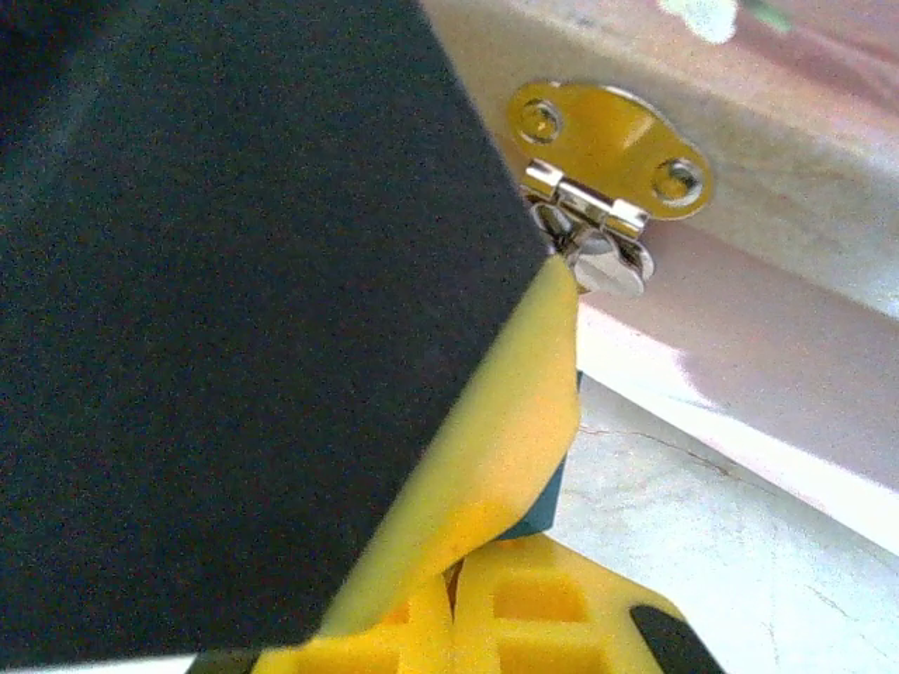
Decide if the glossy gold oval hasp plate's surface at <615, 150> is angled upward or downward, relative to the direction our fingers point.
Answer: Down.
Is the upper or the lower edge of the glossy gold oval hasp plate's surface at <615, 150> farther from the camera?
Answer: Lower.
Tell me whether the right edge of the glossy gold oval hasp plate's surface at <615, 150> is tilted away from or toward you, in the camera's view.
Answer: Toward.
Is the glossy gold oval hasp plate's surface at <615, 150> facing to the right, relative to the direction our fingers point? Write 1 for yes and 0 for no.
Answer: 0
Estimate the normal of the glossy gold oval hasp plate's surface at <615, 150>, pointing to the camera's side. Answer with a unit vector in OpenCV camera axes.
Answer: (-0.53, 0.72, -0.45)
